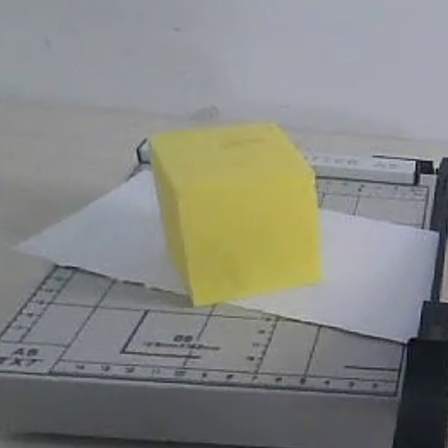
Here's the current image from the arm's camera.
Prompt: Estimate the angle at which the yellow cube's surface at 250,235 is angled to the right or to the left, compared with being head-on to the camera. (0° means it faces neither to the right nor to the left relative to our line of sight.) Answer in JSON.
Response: {"direction": "right", "degrees": 17}

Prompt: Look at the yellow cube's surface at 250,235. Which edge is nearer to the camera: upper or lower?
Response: Upper

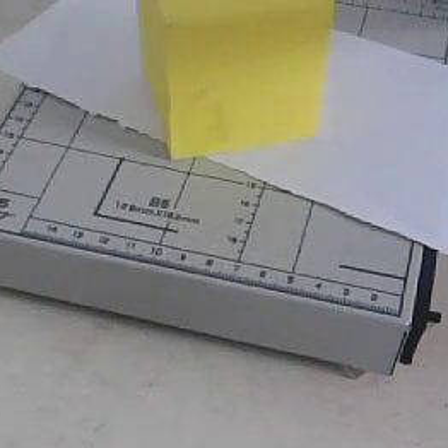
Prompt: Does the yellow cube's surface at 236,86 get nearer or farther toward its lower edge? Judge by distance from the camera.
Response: Farther

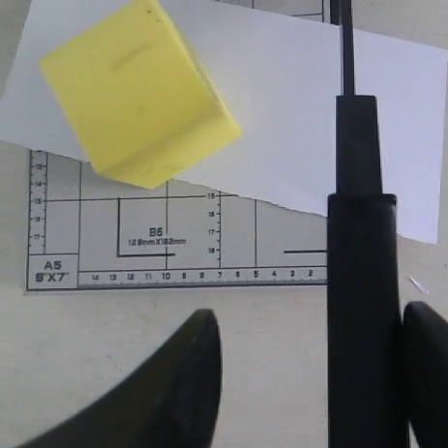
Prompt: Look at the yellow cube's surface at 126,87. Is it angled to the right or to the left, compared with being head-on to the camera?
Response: Left

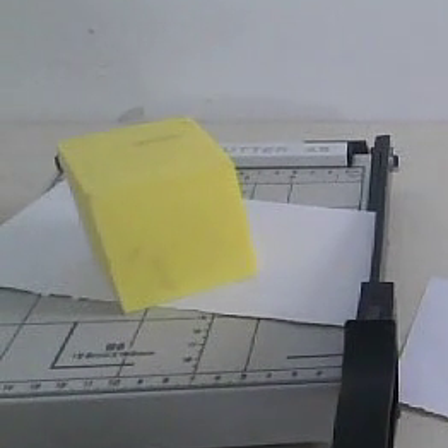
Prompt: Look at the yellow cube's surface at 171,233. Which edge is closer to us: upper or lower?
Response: Upper

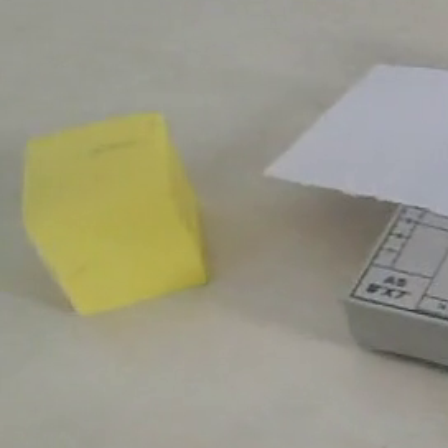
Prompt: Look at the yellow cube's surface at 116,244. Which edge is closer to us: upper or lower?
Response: Upper

